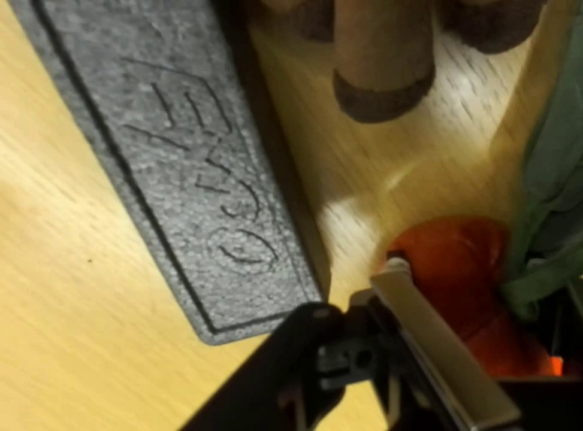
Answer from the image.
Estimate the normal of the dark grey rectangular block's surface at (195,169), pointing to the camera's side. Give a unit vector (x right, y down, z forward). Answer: x=-0.12, y=0.44, z=-0.89
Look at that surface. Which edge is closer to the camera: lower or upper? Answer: the upper edge
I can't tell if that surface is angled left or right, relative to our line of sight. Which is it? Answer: left
